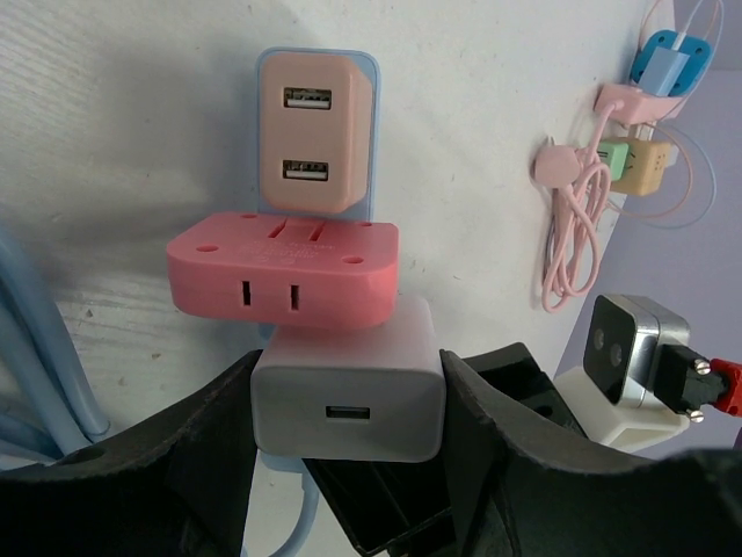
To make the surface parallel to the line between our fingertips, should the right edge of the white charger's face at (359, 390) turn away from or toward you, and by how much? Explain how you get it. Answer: Normal (right, down, forward): [-0.05, 0.33, -0.94]
Line between the fingertips: [1.00, 0.00, 0.00]
Result: Turn it 3° away from me
